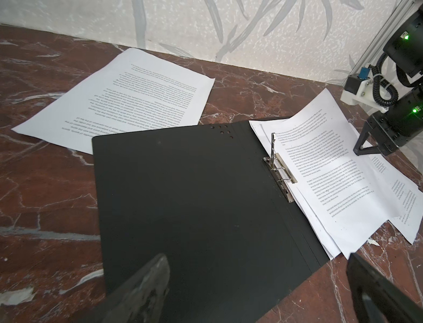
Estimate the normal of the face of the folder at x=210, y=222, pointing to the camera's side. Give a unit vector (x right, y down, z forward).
[0.15, -0.60, -0.78]

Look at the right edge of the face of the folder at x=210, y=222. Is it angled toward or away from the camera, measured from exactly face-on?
Away.

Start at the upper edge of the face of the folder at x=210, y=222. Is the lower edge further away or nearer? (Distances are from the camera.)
Nearer.

